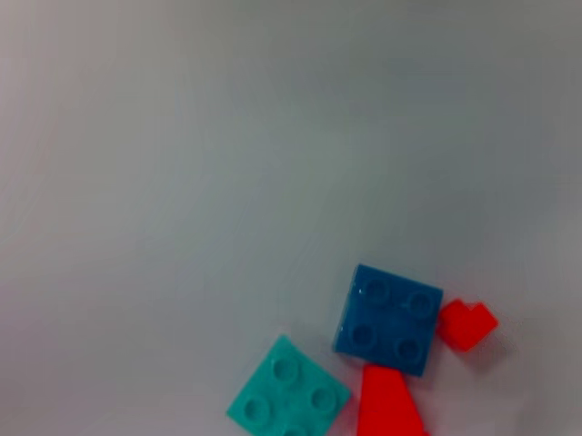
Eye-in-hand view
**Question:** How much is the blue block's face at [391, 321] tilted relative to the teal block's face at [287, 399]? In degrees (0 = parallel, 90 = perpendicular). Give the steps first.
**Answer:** Normal (right, down, forward): x=0.01, y=-0.19, z=-0.98
Other normal: x=0.01, y=-0.26, z=-0.97
Result: 4 degrees

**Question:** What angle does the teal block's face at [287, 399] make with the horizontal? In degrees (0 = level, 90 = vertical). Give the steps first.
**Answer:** Normal (right, down, forward): x=0.01, y=-0.26, z=-0.97
Up: x=0.03, y=-0.21, z=-0.98
Result: 3 degrees

